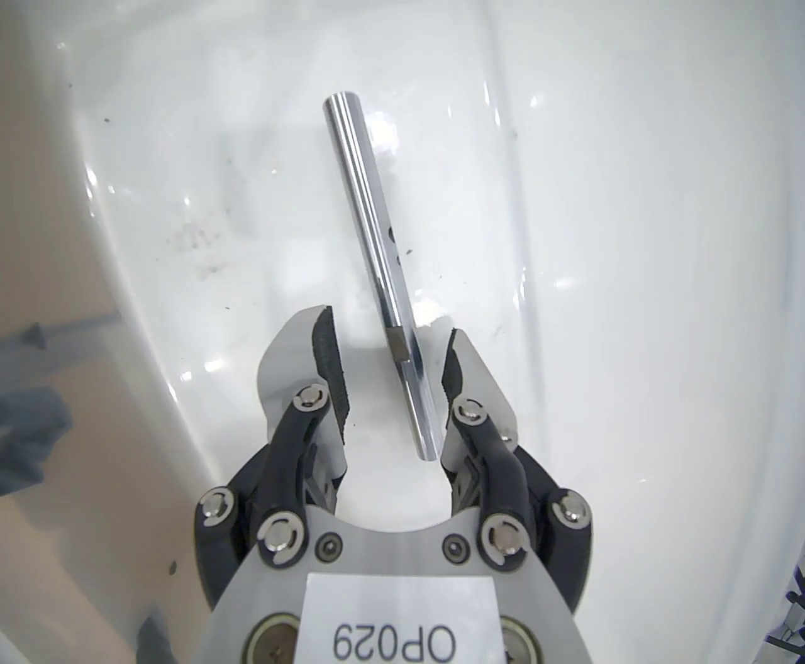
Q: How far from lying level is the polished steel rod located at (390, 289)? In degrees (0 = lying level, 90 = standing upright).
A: 0 degrees
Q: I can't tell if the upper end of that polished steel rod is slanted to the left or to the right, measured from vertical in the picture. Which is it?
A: to the left
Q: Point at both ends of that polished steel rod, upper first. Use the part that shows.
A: (338, 92) and (434, 459)
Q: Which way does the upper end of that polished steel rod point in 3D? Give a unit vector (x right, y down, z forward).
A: (-0.25, -0.94, -0.23)
